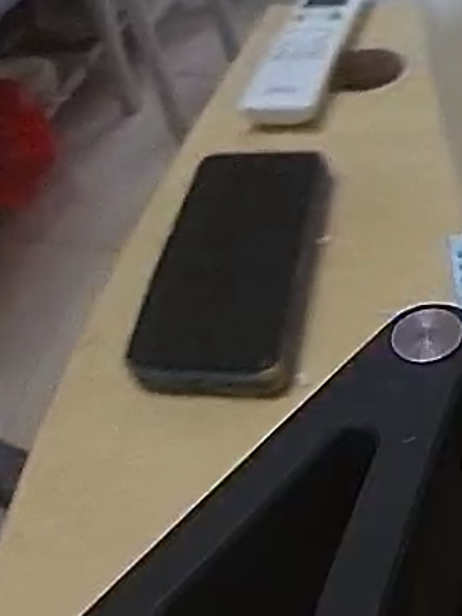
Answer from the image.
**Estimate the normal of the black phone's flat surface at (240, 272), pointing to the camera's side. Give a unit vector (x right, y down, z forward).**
x=-0.31, y=-0.73, z=-0.62

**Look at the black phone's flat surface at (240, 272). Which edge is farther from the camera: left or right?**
the left edge

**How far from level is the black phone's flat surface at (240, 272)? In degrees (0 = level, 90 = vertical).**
0°

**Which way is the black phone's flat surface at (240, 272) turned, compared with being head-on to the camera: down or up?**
up

